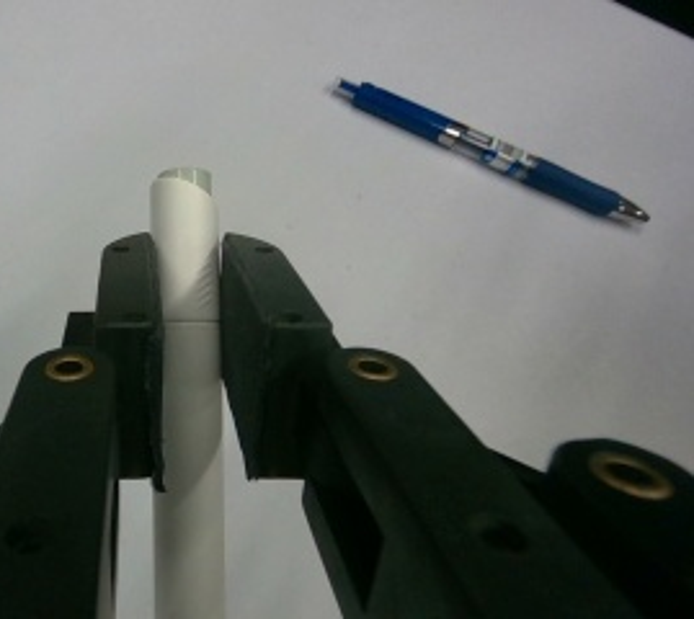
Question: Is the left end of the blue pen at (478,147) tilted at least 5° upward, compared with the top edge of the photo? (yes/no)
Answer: Yes.

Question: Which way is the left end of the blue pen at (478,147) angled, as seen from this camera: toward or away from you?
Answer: Toward me.

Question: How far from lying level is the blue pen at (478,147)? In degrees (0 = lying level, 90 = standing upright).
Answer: 0°.

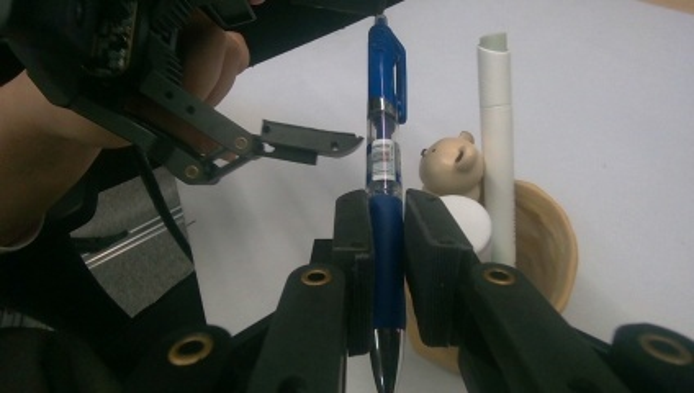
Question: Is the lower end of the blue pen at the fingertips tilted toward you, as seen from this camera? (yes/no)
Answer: Yes.

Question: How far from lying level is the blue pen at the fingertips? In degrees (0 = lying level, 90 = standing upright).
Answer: 16°.

